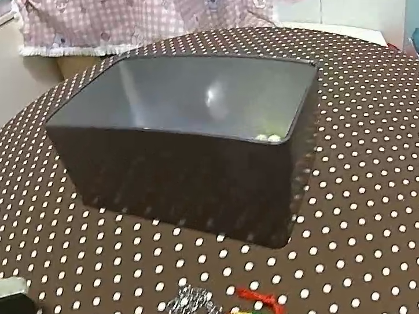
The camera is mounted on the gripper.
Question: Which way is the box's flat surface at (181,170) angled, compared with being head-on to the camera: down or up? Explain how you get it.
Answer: Normal (right, down, forward): [-0.37, 0.59, -0.71]
Result: Down

